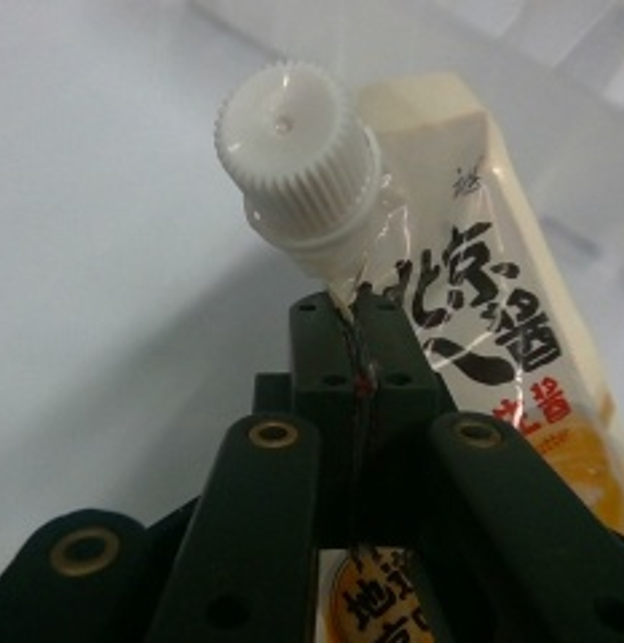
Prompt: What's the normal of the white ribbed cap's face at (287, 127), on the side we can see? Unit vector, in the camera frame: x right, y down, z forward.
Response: x=-0.12, y=-0.23, z=-0.97

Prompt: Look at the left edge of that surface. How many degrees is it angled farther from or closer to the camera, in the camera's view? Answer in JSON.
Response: {"direction": "farther", "degrees": 11}

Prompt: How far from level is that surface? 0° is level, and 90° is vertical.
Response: 18°.

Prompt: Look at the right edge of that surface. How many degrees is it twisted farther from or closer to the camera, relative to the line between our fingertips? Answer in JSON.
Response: {"direction": "closer", "degrees": 9}

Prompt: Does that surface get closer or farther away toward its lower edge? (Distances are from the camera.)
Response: Closer.

